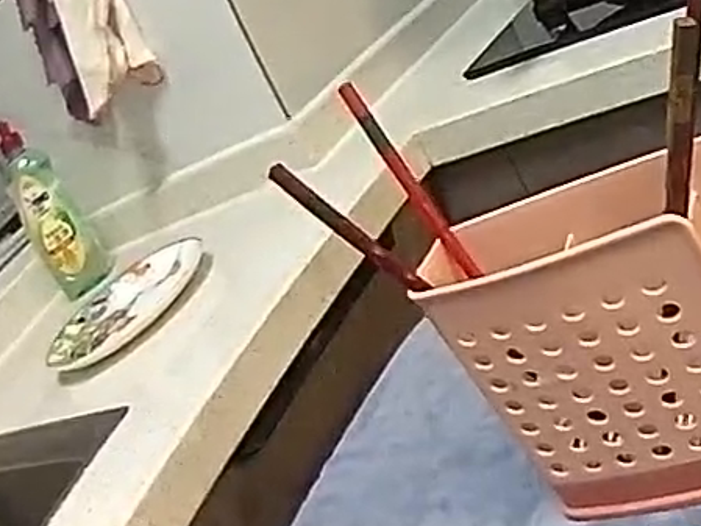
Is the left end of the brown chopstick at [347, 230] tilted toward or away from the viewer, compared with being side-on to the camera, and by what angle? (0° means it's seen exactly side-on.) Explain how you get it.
Ends: left [270, 167]; right [425, 292]
Axis, right to left (right, down, forward): x=-0.80, y=-0.60, z=-0.04
Result: 1° toward.

